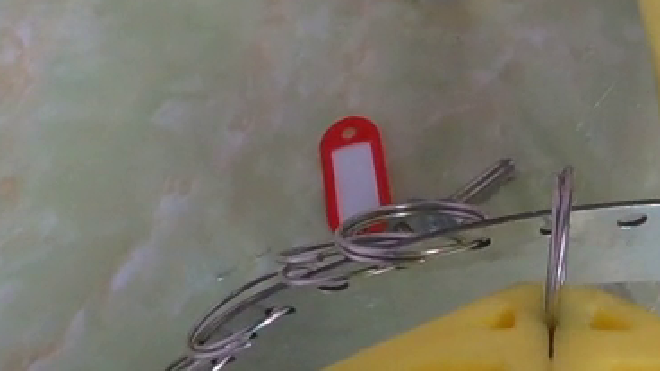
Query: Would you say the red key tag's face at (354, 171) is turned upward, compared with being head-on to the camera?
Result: yes
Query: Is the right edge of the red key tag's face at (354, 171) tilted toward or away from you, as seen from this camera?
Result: toward me
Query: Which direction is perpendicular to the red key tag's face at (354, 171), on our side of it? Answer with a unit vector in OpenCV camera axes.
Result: [-0.24, -0.46, -0.85]
